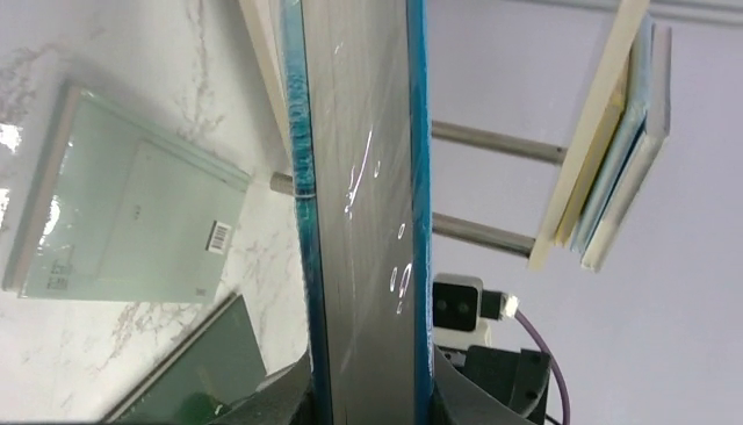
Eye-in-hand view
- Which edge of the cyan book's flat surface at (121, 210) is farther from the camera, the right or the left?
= the right edge
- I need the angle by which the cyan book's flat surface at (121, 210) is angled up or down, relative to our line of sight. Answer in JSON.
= {"direction": "down", "degrees": 13}
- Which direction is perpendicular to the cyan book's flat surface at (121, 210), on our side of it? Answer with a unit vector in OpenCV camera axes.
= x=0.92, y=0.20, z=-0.34
